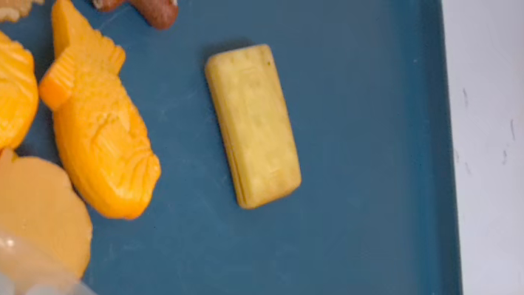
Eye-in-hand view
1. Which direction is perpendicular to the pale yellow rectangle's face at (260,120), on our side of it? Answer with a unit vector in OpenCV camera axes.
[0.68, -0.34, -0.65]
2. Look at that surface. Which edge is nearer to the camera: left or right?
Left.
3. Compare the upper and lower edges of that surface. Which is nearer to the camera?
Lower.
